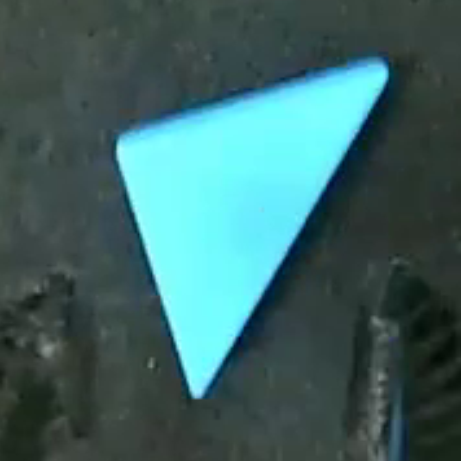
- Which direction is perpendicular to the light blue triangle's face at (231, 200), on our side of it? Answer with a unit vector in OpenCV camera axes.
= x=0.02, y=0.30, z=-0.95
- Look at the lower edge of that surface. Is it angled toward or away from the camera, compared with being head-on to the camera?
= away from the camera
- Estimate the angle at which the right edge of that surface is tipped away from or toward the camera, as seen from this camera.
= away from the camera by 1 degree
